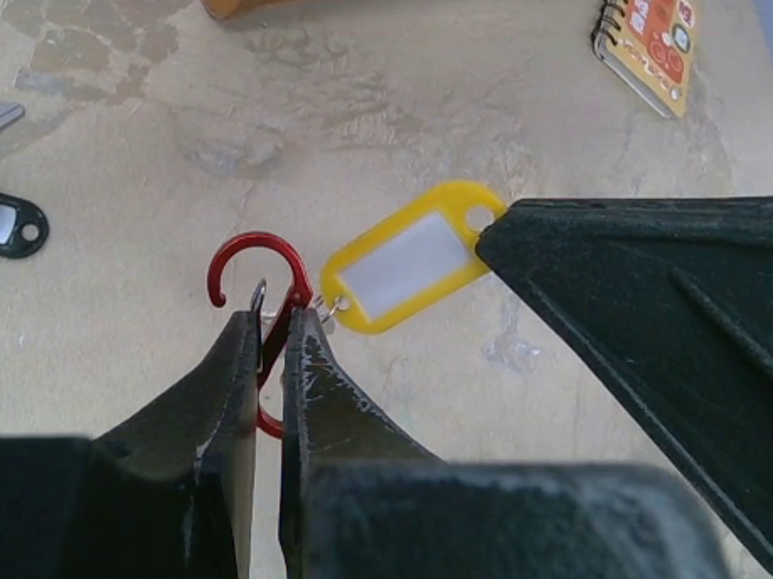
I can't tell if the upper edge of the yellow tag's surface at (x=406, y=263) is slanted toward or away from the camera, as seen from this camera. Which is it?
Toward the camera
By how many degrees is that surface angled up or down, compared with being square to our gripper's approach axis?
Up by 37 degrees
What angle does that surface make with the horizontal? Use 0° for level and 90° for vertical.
54 degrees
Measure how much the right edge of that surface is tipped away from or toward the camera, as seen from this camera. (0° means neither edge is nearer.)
Toward the camera by 13 degrees
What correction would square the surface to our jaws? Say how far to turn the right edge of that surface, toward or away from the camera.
Turn it away from the camera by 21 degrees
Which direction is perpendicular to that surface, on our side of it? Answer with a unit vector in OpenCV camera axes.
x=-0.25, y=0.28, z=-0.93
